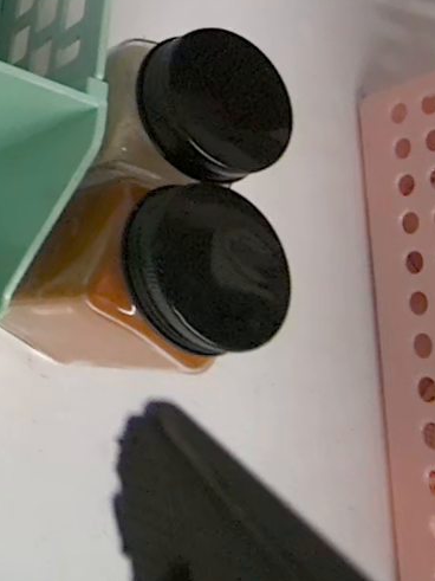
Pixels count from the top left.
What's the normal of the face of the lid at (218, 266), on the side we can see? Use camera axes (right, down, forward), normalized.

[0.56, -0.08, -0.82]

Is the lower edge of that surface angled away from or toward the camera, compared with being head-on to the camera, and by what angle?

Toward the camera by 7°.

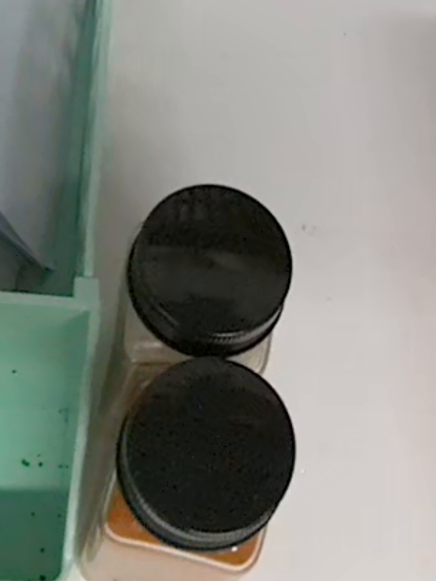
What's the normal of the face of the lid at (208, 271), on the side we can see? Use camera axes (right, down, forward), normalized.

[0.12, -0.37, -0.92]

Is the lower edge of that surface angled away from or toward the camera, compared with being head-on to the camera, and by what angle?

Toward the camera by 23°.

